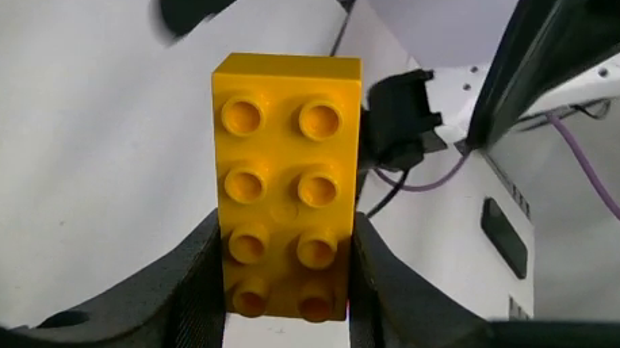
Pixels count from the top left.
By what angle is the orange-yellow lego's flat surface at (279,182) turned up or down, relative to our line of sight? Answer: 27 degrees down
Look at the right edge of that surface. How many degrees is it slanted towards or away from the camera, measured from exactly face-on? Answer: 6 degrees towards the camera
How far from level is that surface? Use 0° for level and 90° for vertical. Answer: 66 degrees
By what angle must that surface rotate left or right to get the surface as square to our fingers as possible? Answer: turn it 2 degrees right
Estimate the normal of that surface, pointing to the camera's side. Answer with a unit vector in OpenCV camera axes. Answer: x=-0.04, y=0.43, z=-0.90
